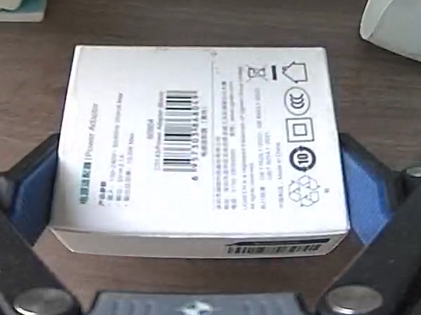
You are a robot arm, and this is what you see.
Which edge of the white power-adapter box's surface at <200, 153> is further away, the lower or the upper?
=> the upper edge
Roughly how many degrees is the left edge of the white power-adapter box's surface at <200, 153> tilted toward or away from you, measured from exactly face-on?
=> away from me by 1°
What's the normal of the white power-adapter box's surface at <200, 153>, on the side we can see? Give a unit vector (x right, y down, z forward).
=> (0.01, -0.36, -0.93)
